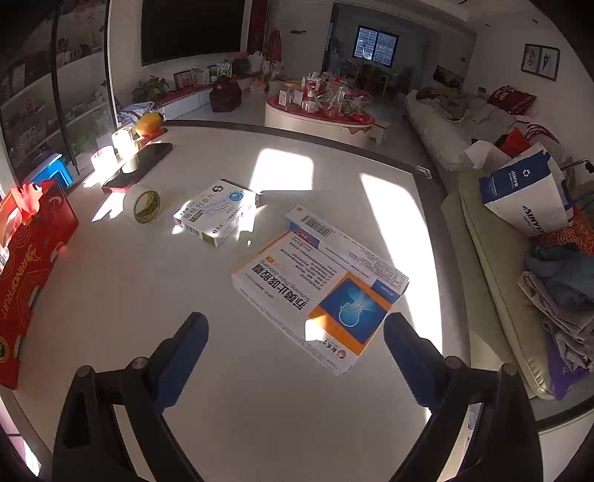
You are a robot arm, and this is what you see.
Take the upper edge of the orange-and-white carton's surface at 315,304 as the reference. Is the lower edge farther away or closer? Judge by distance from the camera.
Closer.

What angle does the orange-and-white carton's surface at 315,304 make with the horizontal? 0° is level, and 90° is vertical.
4 deg.

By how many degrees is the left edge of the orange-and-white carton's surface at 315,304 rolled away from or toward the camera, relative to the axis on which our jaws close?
3 deg toward the camera.

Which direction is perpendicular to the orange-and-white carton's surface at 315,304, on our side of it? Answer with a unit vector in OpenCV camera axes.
[0.06, -0.63, -0.77]

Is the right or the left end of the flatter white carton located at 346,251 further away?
The left end.

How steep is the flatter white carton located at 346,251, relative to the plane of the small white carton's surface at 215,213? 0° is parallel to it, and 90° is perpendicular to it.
0 deg.

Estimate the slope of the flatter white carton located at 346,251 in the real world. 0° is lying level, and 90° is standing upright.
1 deg.

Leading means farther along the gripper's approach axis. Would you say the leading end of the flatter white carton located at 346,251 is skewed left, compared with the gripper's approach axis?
Yes.

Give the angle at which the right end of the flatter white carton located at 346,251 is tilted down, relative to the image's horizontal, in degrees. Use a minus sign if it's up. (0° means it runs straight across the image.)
35

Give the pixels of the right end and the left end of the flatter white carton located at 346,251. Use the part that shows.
404,292 and 287,211

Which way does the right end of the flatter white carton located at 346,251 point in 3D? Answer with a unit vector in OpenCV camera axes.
[0.77, 0.55, -0.34]

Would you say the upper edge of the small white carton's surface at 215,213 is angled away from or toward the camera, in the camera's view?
Away from the camera.

